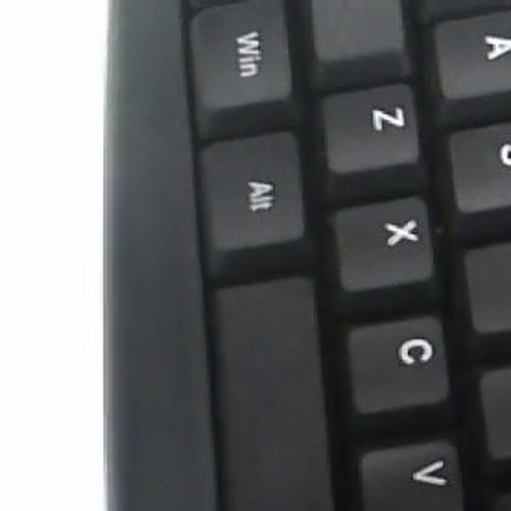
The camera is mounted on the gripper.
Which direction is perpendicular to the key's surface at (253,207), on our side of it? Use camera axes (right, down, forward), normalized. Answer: (-0.46, -0.31, -0.83)
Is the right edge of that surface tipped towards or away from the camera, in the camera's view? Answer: Towards.
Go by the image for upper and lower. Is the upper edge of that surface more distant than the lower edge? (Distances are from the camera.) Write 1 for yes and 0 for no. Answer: 1
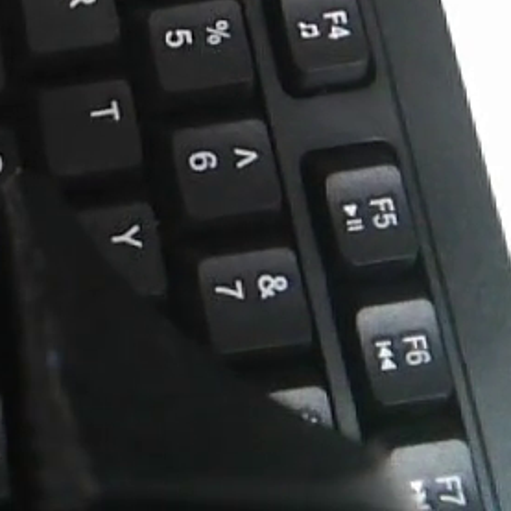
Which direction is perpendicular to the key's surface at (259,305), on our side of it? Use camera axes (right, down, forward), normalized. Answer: (0.23, 0.01, -0.97)
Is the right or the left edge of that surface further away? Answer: Right.
